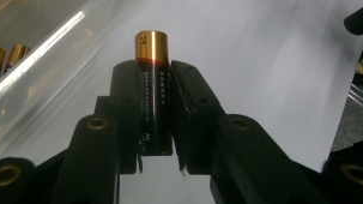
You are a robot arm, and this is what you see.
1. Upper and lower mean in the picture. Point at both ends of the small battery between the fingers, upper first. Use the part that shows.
[150, 31] and [156, 155]
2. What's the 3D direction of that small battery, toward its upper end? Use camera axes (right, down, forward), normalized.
x=-0.05, y=-1.00, z=0.05
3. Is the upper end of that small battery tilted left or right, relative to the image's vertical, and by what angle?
3 deg left
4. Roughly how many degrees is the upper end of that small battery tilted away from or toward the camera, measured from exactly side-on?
5 deg away
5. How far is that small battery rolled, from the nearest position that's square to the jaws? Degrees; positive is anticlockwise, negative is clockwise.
2
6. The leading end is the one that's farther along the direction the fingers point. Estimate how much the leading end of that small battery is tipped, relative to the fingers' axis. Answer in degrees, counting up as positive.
62
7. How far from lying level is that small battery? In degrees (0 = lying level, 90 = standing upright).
10 deg
